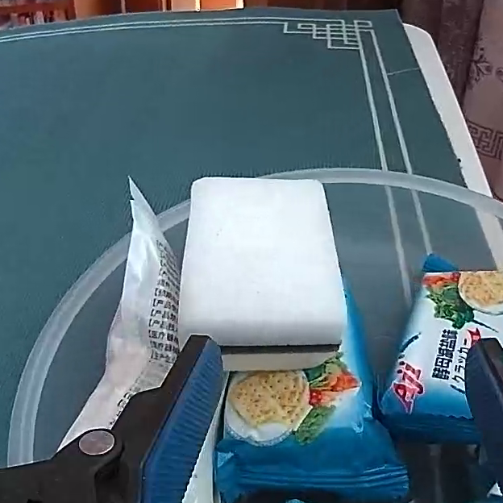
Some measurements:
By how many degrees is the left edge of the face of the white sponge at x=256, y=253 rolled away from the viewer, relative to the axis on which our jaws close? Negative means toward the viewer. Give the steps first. Normal (right, down, forward): x=-0.03, y=-0.65, z=-0.76
Line between the fingertips: x=0.98, y=0.01, z=-0.17
Result: -6
